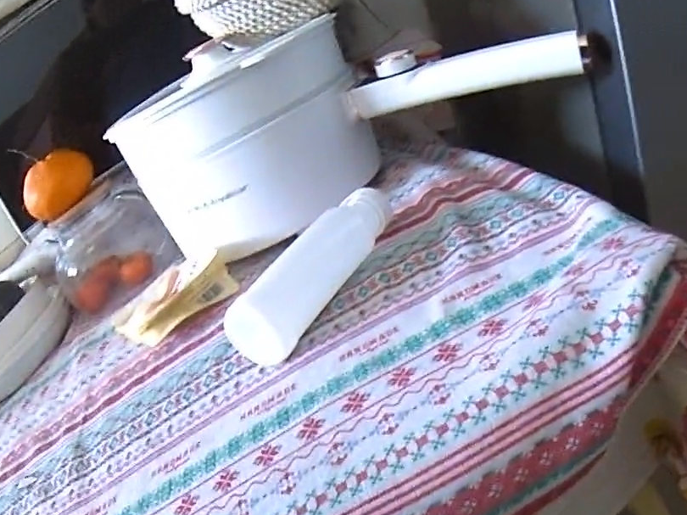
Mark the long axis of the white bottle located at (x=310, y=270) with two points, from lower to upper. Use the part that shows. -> (x=240, y=353) and (x=385, y=192)
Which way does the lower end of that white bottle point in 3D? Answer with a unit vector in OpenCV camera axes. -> x=-0.48, y=0.54, z=-0.69
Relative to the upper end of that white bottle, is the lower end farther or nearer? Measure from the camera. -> nearer
